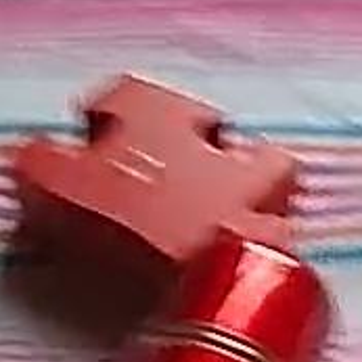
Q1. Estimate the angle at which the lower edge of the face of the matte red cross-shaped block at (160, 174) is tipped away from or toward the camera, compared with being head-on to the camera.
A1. toward the camera by 44 degrees

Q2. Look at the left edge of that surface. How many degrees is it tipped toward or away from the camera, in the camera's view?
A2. toward the camera by 1 degree

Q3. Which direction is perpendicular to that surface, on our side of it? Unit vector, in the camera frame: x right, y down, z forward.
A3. [0.02, -0.69, -0.73]

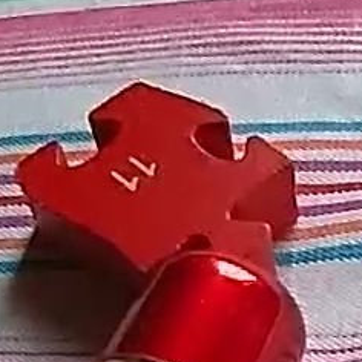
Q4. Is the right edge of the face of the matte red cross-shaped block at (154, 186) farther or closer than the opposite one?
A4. closer

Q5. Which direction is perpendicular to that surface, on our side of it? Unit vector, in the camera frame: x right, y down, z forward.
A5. [-0.16, -0.65, -0.74]

